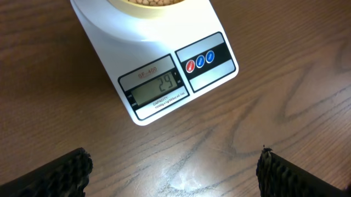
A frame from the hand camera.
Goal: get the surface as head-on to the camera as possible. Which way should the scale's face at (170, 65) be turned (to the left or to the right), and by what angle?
Turn it 13 deg left.
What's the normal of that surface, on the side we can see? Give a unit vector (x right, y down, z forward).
(0.25, 0.03, -0.97)
